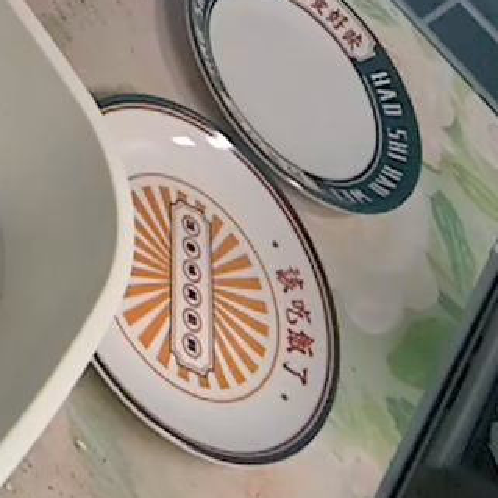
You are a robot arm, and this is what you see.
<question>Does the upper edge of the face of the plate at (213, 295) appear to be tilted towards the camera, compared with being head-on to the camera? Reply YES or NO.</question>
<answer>NO</answer>
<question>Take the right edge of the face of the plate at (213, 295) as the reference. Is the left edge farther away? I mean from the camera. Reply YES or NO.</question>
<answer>NO</answer>
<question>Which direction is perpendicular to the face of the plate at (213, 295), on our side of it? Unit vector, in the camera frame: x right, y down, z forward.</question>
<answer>[0.67, -0.37, -0.64]</answer>
